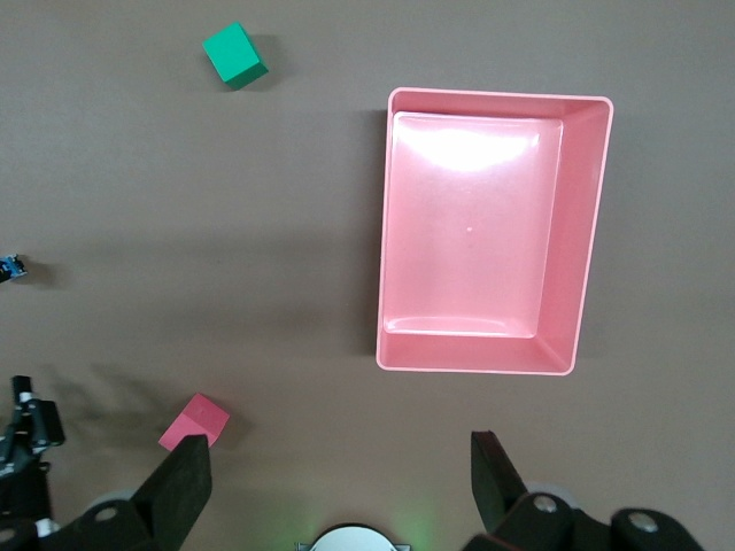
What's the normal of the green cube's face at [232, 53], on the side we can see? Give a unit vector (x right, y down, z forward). x=-0.02, y=0.24, z=-0.97
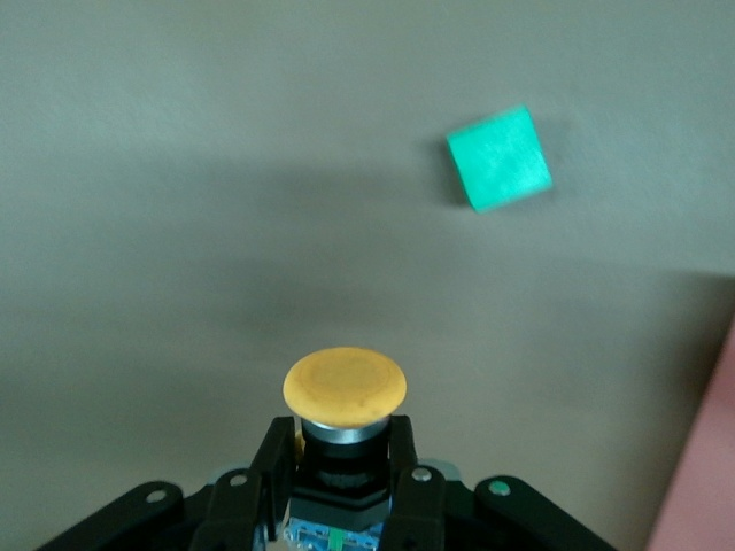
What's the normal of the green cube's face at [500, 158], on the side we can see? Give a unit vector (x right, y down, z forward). x=-0.16, y=0.21, z=-0.97
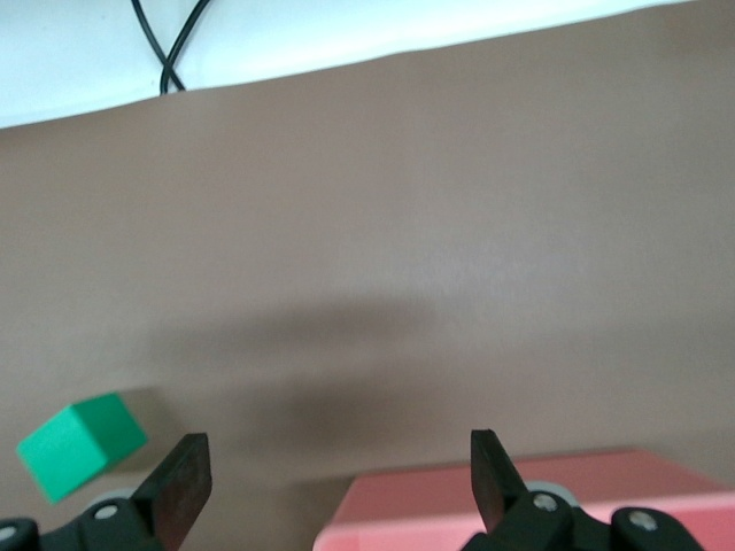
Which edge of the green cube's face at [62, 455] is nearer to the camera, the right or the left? the right edge
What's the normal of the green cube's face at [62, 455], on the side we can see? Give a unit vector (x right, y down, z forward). x=-0.07, y=-0.07, z=-1.00
